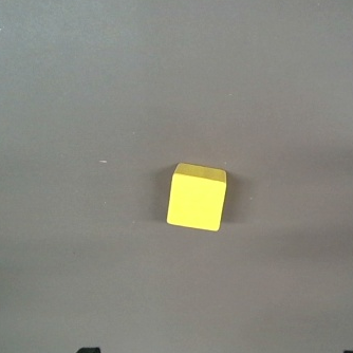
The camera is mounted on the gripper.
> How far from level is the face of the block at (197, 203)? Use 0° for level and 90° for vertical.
2°
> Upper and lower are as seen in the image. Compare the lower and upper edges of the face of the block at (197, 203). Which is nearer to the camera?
Upper
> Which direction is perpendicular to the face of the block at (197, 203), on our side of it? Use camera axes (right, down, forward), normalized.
[-0.08, 0.25, -0.97]
